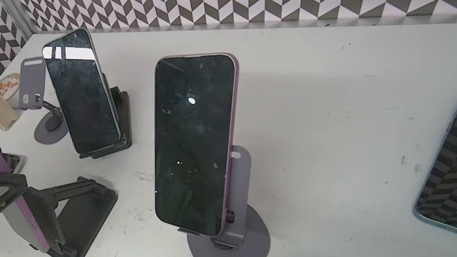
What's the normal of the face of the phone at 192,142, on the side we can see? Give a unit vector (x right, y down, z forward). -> x=-0.34, y=0.18, z=-0.92
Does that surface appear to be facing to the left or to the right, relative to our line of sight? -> To the left
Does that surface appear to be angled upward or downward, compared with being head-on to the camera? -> Downward
